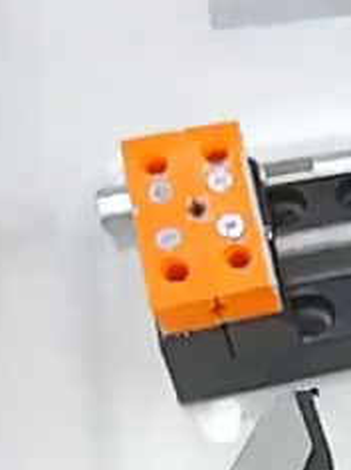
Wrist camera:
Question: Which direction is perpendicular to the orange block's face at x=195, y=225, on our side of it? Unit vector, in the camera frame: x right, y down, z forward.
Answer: x=-0.24, y=-0.52, z=-0.82

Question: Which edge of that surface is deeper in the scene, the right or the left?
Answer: left

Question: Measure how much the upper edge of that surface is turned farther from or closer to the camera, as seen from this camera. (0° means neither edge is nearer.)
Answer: farther by 33°

